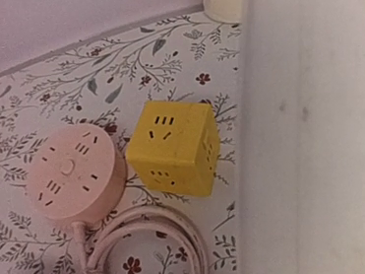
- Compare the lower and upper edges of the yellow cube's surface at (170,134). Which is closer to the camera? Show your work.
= Normal (right, down, forward): x=-0.24, y=-0.57, z=-0.79
Result: Lower
